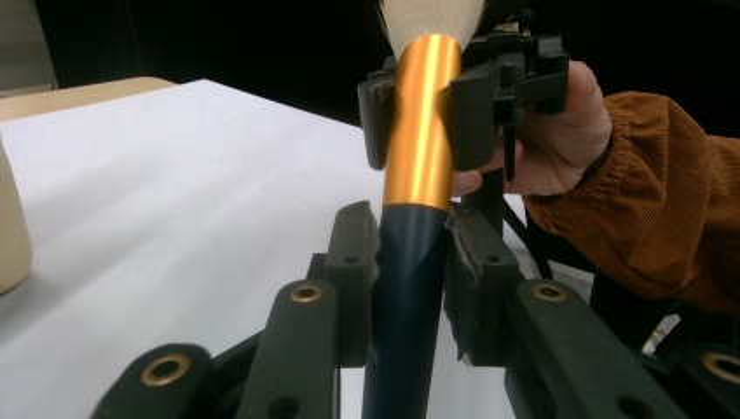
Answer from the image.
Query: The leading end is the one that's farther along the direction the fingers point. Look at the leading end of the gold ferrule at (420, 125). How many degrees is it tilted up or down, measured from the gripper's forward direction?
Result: up by 55 degrees
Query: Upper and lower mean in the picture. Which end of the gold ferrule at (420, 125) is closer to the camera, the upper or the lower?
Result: the lower end
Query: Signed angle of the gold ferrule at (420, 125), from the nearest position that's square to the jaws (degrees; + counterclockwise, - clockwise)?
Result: -8
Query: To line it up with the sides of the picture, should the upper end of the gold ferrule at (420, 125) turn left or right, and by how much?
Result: turn it left by 5 degrees
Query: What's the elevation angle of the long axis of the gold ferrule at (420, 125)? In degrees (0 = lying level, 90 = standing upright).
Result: 43 degrees
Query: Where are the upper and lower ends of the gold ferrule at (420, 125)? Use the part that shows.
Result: (428, 35) and (413, 207)
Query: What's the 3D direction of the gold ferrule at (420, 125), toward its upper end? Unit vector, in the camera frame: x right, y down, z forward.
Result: (0.12, -0.95, 0.30)
